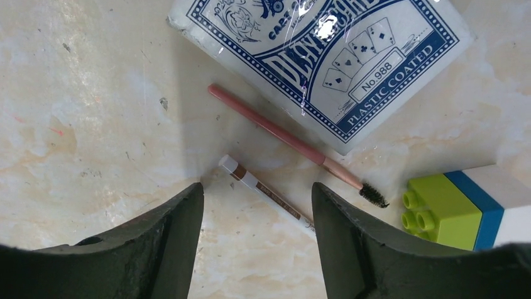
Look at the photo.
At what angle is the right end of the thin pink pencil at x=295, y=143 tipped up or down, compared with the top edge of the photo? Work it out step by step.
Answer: Ends: right x=388, y=204; left x=208, y=86
Result: 33° down
